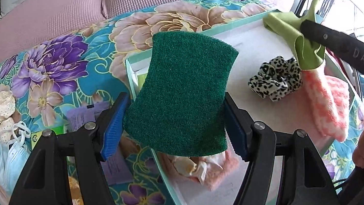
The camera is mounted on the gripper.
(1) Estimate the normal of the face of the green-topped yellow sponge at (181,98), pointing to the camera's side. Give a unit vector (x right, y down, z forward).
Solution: (0.07, -0.23, -0.97)
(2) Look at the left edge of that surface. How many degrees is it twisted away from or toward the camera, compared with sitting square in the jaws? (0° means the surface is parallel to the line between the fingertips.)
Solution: 0°
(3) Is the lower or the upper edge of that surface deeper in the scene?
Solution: upper
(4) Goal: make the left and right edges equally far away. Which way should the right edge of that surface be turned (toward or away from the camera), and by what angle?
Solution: turn it 4° toward the camera
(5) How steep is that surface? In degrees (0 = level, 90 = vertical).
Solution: 10°
